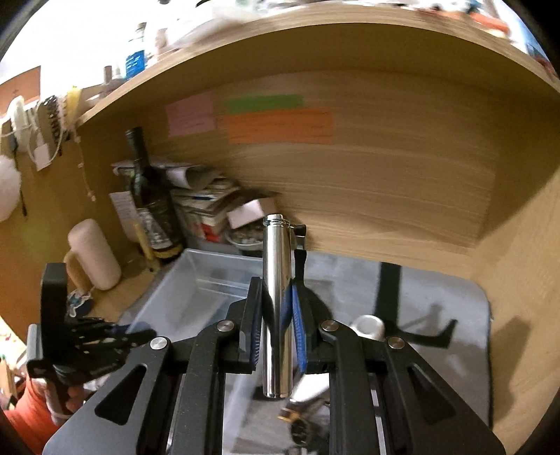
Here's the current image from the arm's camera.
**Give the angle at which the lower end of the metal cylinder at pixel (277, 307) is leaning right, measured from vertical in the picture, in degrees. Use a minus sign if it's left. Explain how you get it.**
Ends: lower (278, 398); upper (276, 214)
Result: 1

